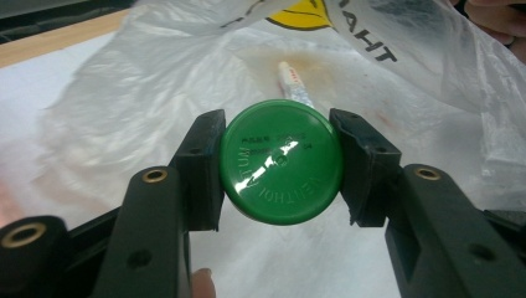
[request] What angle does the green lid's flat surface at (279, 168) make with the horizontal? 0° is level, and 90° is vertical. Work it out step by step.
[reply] Normal (right, down, forward): x=0.03, y=-0.28, z=-0.96
Up: x=0.09, y=-0.64, z=-0.76
Result: 24 degrees.
